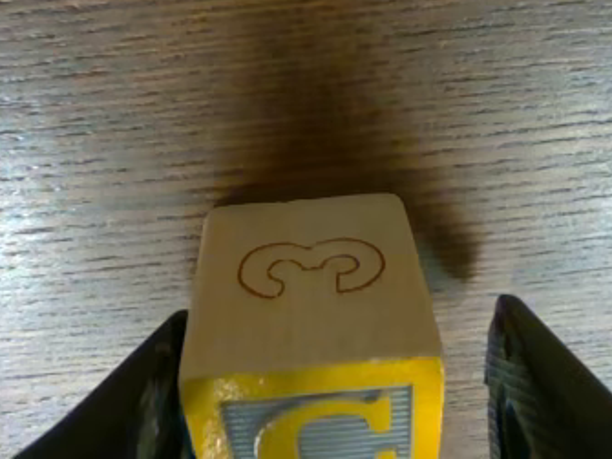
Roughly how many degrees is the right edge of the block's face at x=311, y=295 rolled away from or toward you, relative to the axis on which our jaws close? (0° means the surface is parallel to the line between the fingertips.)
3° toward
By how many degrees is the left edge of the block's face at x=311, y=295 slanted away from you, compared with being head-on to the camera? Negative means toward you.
5
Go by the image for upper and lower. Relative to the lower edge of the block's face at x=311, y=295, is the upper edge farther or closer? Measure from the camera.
farther
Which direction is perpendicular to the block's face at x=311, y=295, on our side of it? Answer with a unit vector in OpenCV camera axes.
[-0.07, -0.67, -0.74]
